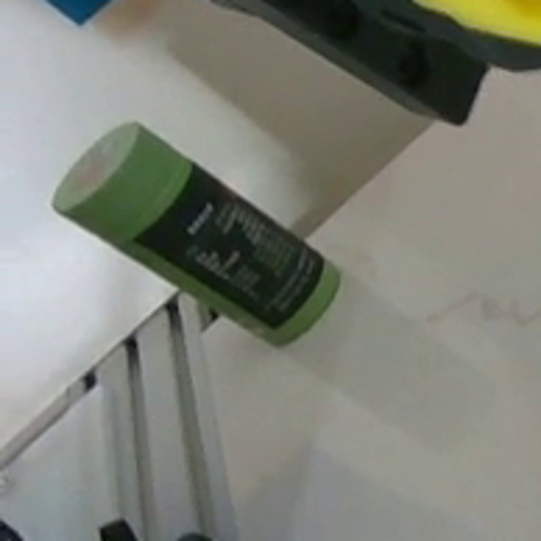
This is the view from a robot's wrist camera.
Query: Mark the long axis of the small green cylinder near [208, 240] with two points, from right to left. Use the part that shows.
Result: [319, 318] and [84, 155]
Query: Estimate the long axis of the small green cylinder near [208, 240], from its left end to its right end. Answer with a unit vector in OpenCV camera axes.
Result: (0.72, 0.57, 0.40)
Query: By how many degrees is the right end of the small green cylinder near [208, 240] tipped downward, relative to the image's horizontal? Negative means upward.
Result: 35
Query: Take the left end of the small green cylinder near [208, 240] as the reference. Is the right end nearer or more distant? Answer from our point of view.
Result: More distant.
